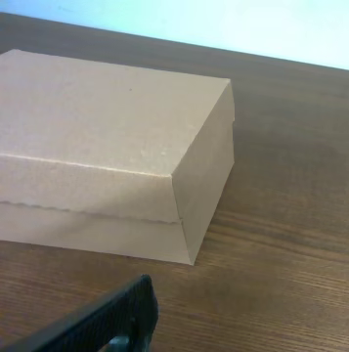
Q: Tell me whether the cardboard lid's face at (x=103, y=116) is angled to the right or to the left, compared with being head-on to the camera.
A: to the left
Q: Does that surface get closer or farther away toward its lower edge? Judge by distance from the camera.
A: closer
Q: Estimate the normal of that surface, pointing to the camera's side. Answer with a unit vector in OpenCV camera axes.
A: x=-0.17, y=-0.72, z=-0.67
